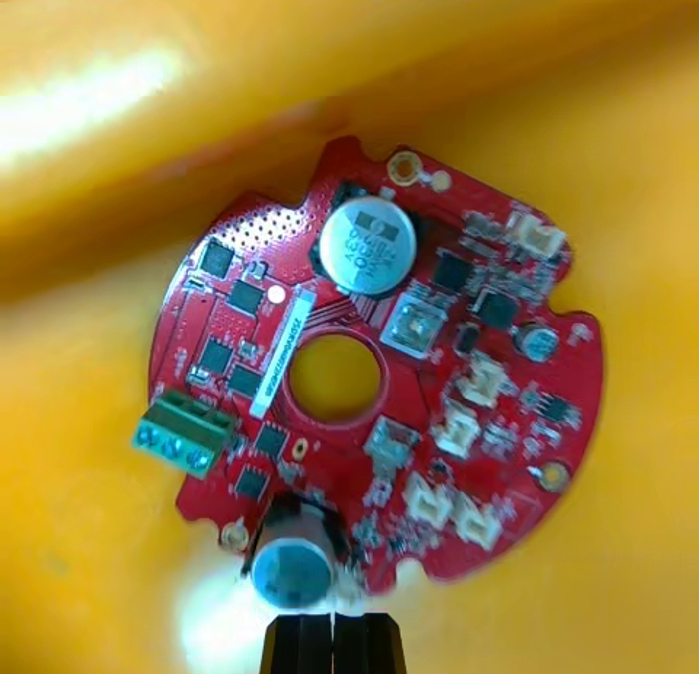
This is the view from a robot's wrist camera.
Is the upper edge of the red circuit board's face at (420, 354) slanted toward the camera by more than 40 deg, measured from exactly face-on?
no
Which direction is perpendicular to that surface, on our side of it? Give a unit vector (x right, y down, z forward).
x=-0.03, y=0.25, z=-0.97
